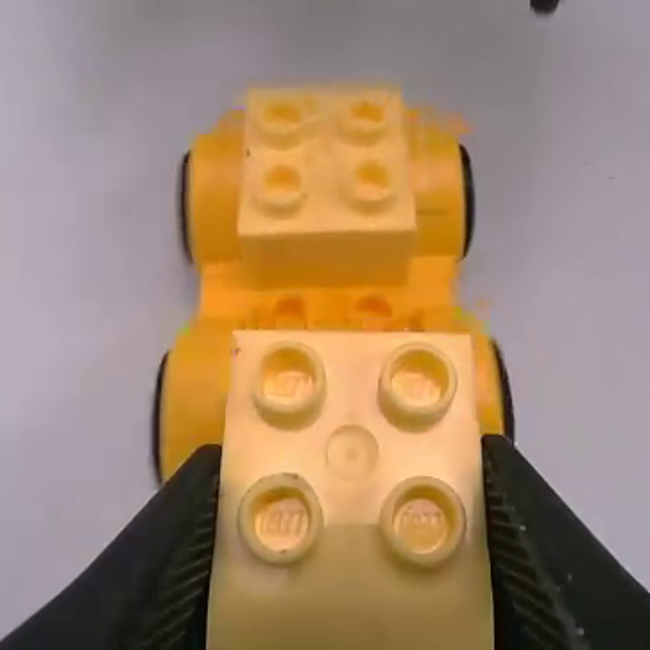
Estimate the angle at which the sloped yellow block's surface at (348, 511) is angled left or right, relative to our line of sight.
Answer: Left by 1°.
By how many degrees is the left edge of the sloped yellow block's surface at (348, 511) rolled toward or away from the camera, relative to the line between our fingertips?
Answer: Away by 1°.
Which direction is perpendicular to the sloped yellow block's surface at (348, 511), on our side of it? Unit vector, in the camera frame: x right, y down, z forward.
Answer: x=-0.05, y=-0.38, z=-0.93
